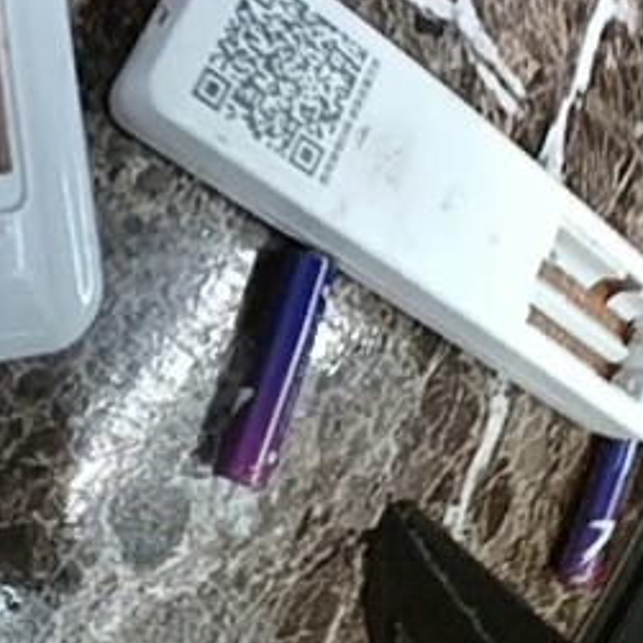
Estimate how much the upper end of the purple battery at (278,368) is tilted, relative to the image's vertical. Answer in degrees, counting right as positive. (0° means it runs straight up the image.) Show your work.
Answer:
Ends: upper (311,252); lower (241,482)
Result: 17
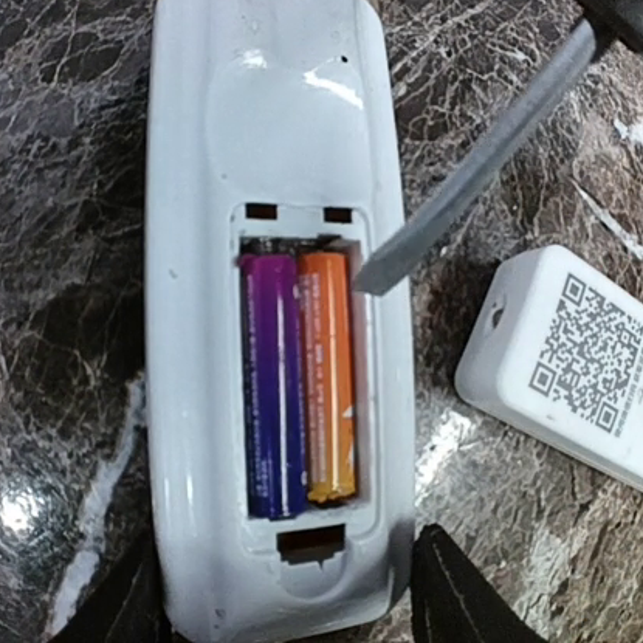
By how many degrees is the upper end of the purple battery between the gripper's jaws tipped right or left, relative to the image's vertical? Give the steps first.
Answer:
Ends: upper (268,255); lower (280,518)
Result: Left by 3 degrees
